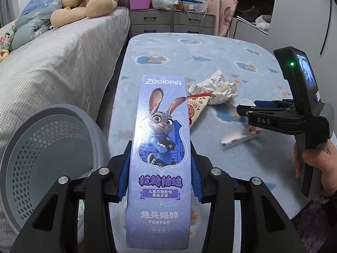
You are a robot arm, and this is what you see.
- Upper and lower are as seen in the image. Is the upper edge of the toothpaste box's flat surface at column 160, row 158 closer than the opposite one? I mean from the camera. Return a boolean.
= False
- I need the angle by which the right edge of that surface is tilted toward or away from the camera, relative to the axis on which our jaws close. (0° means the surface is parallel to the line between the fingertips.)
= 2 degrees away.
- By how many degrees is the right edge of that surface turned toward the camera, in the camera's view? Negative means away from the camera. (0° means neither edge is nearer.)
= -3
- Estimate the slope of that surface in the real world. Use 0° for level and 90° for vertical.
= 11 degrees.
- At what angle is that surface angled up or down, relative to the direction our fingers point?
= 45 degrees up.
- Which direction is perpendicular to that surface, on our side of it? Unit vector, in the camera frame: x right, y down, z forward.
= x=0.11, y=-0.42, z=-0.90
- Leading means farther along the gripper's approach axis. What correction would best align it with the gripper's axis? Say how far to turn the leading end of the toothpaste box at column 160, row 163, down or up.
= Turn it 44 degrees down.
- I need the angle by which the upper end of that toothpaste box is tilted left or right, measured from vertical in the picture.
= 0 degrees.
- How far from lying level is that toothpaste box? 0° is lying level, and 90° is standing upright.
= 11 degrees.
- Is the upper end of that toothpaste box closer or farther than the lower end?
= Farther.
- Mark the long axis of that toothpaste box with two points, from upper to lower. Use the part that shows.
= column 160, row 74 and column 160, row 249
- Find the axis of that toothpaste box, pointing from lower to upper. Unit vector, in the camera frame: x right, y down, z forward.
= x=-0.03, y=-0.91, z=0.42
